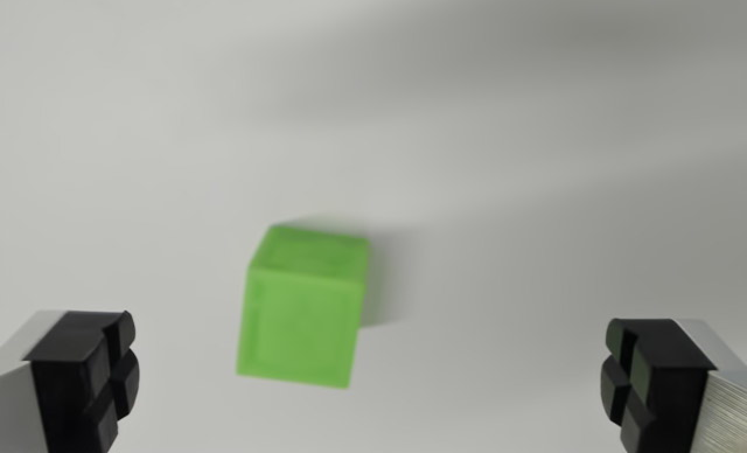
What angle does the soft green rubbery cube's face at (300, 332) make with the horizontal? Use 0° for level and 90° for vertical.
5°
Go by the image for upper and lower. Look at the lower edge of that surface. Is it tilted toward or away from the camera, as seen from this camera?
away from the camera
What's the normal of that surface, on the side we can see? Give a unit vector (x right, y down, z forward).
(0.01, 0.28, -0.96)
